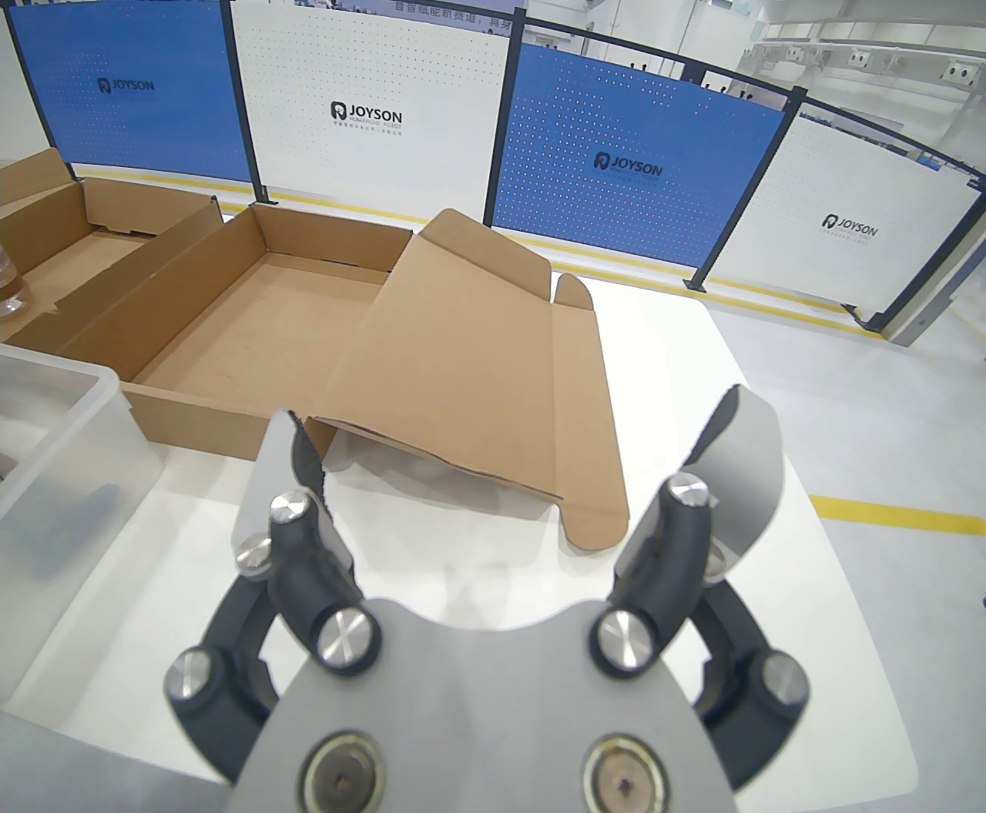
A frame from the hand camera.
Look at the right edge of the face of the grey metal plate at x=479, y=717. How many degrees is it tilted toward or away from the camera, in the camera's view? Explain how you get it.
Normal (right, down, forward): x=0.01, y=-0.75, z=-0.66
Result: Toward the camera by 1°.
